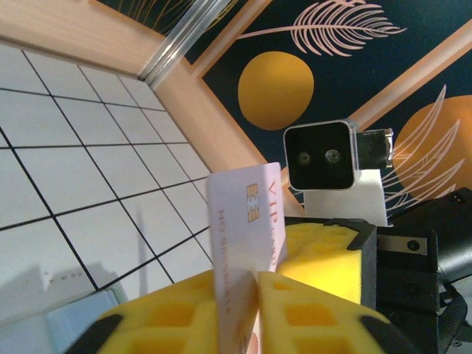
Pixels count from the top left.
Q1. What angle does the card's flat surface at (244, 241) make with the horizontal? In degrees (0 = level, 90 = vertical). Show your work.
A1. Normal (right, down, forward): x=0.89, y=-0.02, z=-0.46
Up: x=0.71, y=-0.59, z=-0.38
Result: 36 degrees

